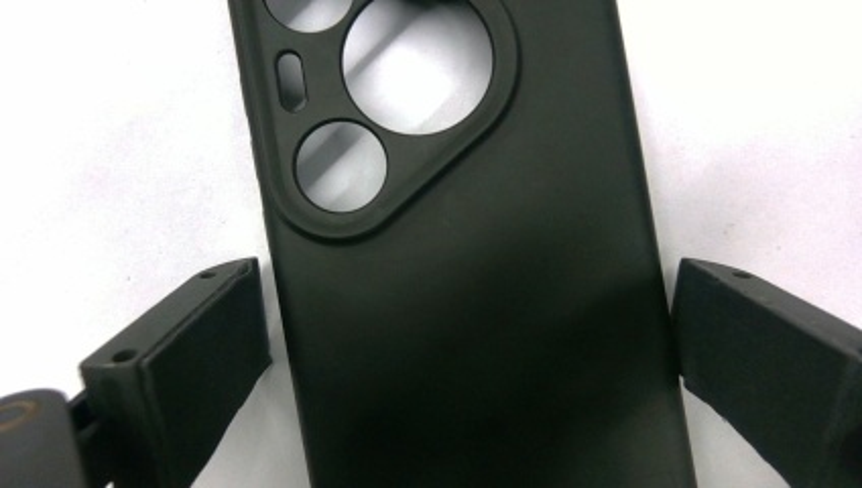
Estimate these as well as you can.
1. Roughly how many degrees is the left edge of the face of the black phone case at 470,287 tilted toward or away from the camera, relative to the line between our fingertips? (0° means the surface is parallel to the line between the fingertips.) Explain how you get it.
Normal (right, down, forward): (0.01, 0.00, -1.00)
Line between the fingertips: (1.00, 0.01, 0.00)
Result: 0 degrees.
